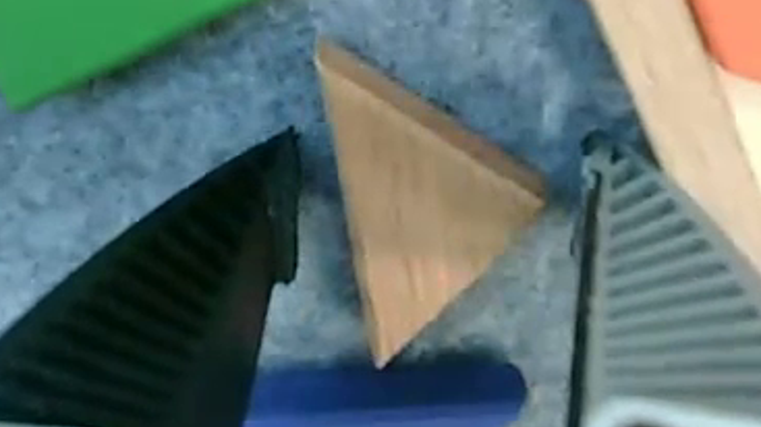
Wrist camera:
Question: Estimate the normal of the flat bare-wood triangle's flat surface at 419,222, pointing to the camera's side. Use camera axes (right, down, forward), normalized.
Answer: (0.16, 0.59, -0.79)

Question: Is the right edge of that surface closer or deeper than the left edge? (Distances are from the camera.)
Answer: deeper

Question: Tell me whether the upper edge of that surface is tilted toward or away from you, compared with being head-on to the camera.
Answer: toward me

